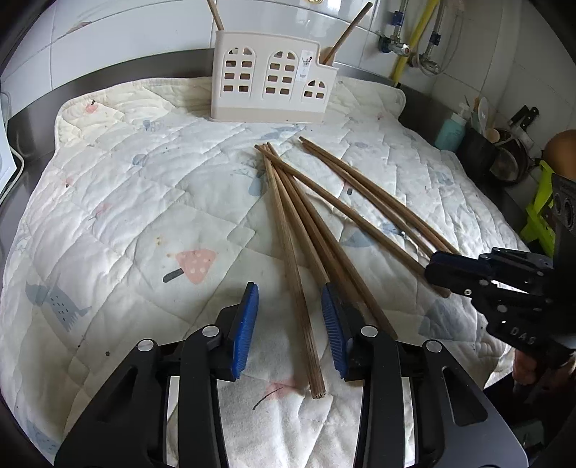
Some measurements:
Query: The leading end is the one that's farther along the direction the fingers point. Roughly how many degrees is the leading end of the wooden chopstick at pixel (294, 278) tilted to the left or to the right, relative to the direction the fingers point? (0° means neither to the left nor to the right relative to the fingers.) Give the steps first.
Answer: Ends: upper (268, 157); lower (321, 397)
Axis, lower to upper (right, down, forward): (-0.18, -0.77, 0.61)
Fingers: (0.00, -0.27, 0.96)
Result: left by 13 deg
